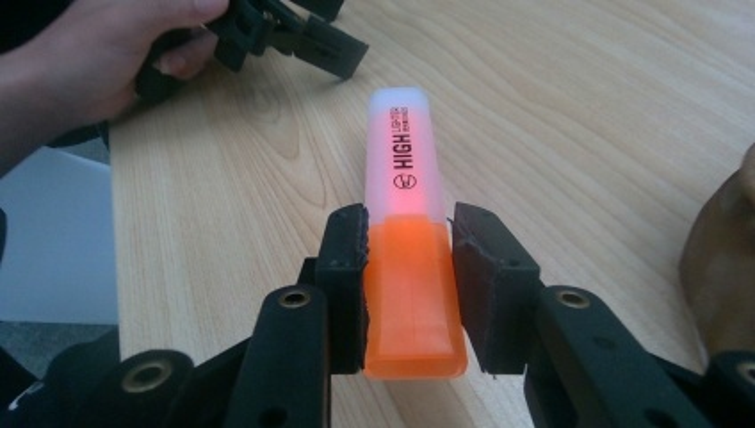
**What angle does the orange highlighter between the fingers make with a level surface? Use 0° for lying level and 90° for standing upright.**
6°

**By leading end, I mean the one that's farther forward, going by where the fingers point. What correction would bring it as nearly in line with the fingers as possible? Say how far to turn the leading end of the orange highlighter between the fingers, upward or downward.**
turn it 30° downward

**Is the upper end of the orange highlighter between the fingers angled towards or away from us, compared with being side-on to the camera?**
away from us

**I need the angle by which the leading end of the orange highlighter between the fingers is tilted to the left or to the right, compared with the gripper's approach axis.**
1° to the right

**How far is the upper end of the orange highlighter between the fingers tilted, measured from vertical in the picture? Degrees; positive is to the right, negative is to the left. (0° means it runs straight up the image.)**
-3

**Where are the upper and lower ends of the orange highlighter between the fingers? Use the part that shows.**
(x=401, y=88) and (x=416, y=378)

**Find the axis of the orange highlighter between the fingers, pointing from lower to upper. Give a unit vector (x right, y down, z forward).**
x=0.02, y=-0.73, z=0.68

